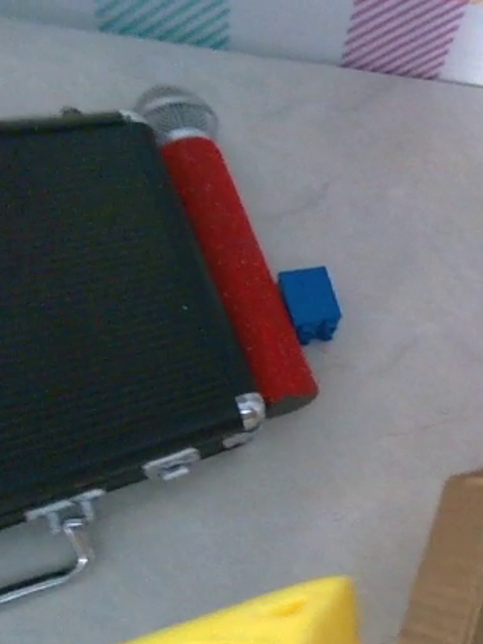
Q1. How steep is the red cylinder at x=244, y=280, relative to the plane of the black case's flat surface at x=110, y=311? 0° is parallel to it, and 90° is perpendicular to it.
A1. 1°

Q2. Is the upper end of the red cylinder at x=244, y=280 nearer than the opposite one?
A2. No

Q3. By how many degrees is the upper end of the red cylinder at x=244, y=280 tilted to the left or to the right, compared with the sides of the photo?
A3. 22° left

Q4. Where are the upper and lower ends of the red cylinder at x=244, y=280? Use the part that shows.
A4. x=186, y=137 and x=296, y=408

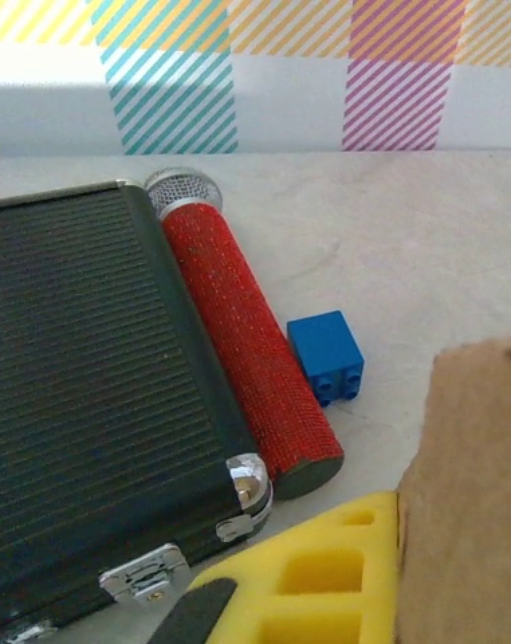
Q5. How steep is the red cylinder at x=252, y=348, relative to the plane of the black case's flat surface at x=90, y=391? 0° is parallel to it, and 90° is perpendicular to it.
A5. 1°

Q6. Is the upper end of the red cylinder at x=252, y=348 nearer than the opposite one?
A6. No

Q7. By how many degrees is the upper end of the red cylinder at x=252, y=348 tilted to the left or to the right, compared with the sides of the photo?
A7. 26° left

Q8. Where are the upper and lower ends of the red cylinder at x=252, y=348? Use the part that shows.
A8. x=182, y=205 and x=320, y=485

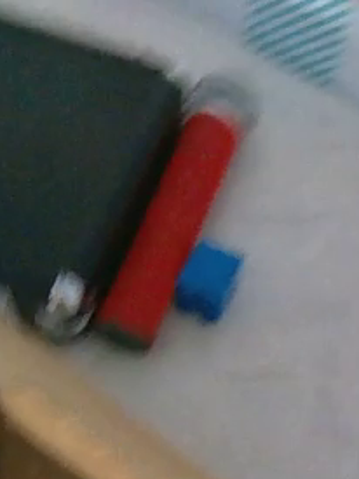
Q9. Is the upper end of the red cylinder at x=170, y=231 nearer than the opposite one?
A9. No

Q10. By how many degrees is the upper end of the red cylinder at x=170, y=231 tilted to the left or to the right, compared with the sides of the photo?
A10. 24° right

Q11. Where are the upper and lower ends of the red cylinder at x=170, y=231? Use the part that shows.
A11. x=222, y=114 and x=121, y=343

